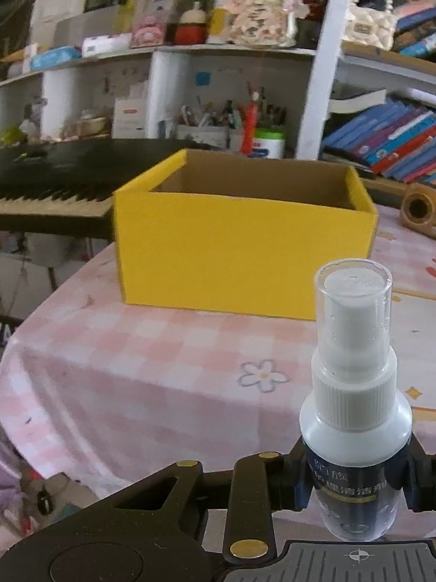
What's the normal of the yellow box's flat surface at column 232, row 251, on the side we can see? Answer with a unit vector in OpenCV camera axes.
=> (-0.16, 0.54, -0.83)
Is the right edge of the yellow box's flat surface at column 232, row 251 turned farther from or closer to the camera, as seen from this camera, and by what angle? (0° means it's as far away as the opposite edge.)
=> 9° closer to the camera.
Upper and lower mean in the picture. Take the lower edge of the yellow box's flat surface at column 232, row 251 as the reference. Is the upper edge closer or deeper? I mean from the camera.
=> Closer.
